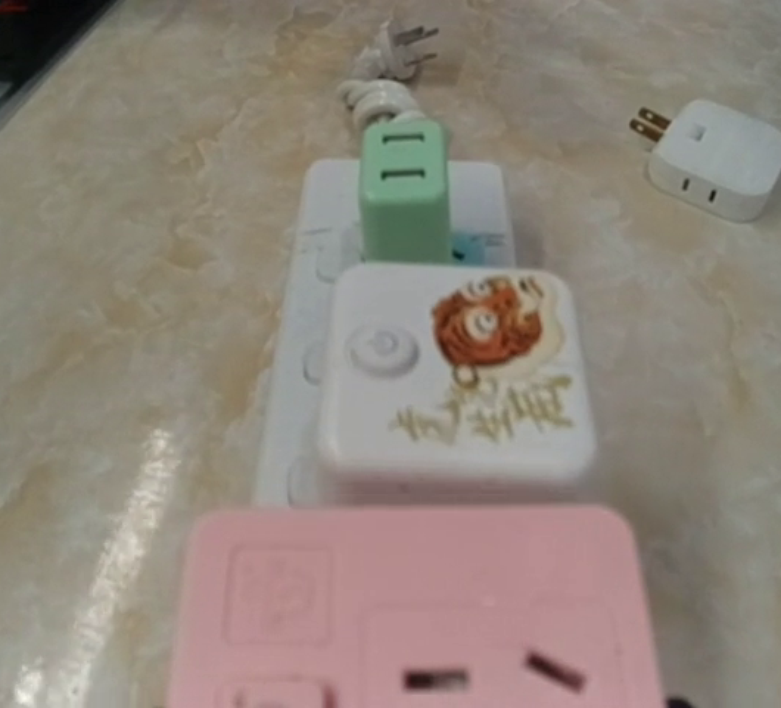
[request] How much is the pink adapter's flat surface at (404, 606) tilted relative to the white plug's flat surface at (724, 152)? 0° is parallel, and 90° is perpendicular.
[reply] 4 deg
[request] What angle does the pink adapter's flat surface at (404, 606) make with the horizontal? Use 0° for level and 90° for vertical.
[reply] 2 deg
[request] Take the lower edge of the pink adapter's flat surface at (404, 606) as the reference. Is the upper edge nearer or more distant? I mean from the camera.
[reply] More distant
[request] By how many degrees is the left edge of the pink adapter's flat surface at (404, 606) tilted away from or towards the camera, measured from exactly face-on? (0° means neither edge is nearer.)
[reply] 2 deg towards the camera
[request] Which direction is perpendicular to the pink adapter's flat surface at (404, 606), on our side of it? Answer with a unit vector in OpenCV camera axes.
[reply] [0.02, -0.63, -0.78]
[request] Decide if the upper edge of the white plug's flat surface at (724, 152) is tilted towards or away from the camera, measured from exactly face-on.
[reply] Away from the camera
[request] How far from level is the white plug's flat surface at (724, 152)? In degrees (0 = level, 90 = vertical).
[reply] 2 deg
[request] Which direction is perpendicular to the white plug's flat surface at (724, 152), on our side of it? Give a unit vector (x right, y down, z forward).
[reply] [-0.04, -0.61, -0.79]
